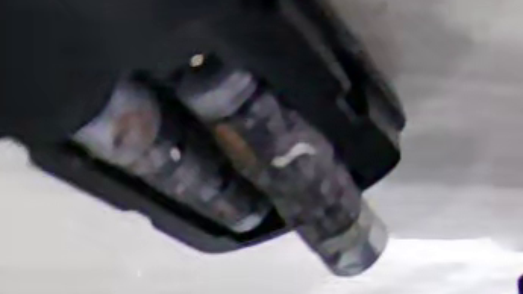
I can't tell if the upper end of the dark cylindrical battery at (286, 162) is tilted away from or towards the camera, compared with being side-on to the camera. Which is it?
Towards the camera
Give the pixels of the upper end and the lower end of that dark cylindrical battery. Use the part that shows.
(191, 62) and (377, 258)
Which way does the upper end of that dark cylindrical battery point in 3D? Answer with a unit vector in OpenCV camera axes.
(-0.48, -0.47, -0.74)
